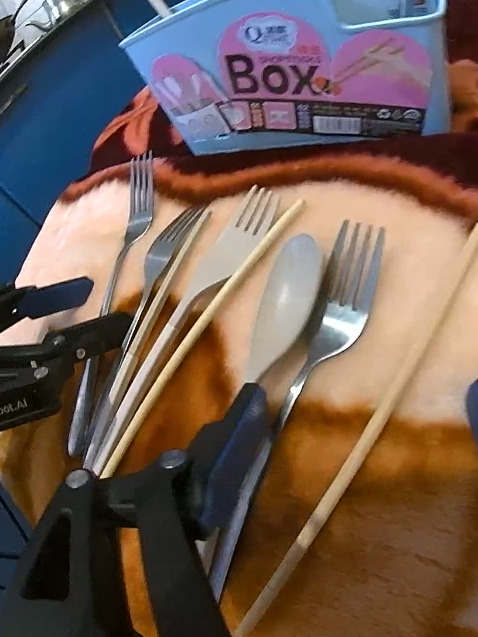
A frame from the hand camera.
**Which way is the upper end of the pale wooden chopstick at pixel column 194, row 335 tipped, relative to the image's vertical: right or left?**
Right

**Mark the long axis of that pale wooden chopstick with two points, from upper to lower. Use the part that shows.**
column 302, row 200 and column 102, row 478

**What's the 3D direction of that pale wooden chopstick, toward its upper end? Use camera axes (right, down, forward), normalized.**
x=0.61, y=-0.79, z=0.05

